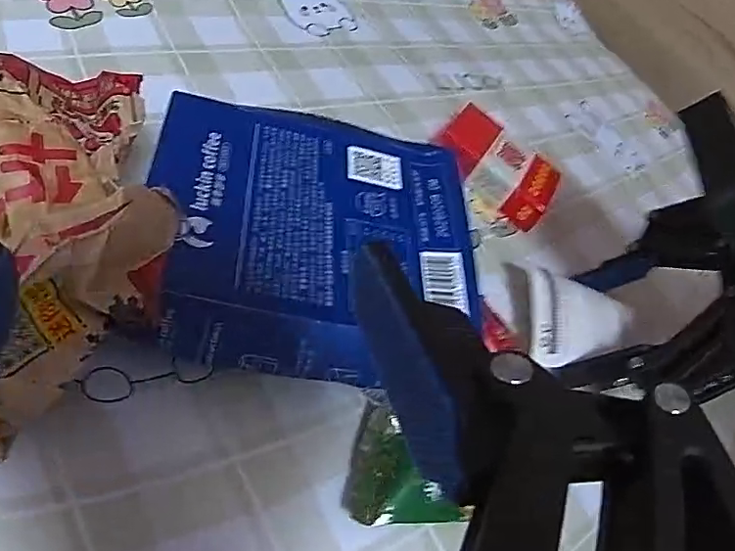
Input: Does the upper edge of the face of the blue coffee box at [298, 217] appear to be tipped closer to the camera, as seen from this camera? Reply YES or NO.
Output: NO
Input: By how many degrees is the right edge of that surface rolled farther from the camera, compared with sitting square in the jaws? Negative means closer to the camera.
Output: 10
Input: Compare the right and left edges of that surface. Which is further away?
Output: right
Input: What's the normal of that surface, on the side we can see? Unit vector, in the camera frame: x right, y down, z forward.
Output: [0.40, -0.53, -0.74]
